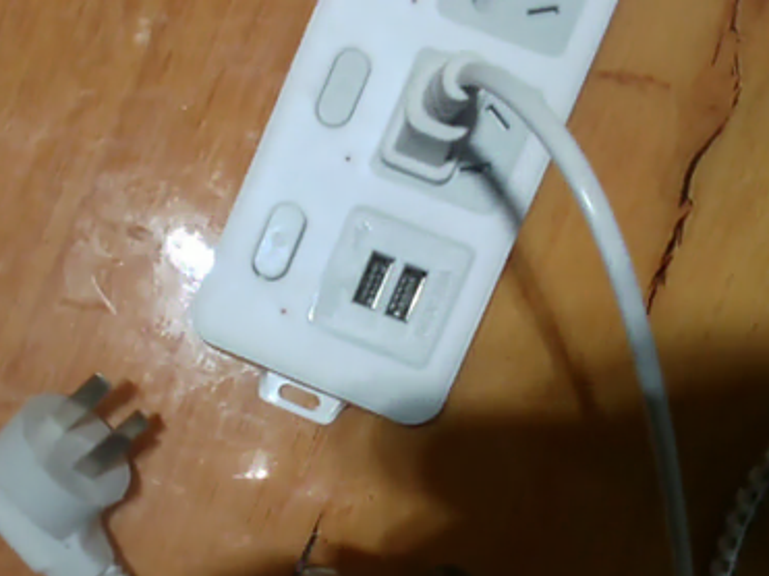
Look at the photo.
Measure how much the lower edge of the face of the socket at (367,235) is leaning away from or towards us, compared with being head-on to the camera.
towards by 7°
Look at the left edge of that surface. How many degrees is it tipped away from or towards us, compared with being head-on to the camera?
towards by 3°
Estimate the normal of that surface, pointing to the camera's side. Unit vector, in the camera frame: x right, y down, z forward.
(0.08, -0.07, -0.99)
